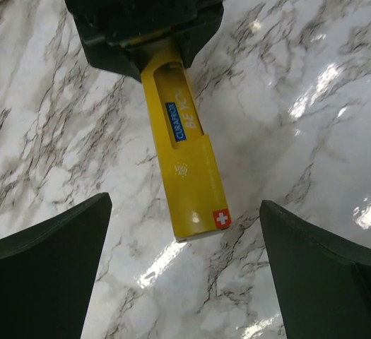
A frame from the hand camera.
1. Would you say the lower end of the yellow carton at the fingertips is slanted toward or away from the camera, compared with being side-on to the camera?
Toward
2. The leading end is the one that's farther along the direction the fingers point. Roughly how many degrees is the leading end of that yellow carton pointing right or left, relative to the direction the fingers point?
Left by 15°
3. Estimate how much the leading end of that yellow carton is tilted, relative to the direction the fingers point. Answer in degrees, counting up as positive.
16
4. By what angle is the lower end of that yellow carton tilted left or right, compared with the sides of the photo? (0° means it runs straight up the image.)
Right by 15°
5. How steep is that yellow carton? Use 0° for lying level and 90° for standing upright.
13°
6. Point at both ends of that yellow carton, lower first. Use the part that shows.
206,235 and 154,45
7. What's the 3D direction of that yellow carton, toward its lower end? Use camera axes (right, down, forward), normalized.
(0.24, 0.88, -0.41)
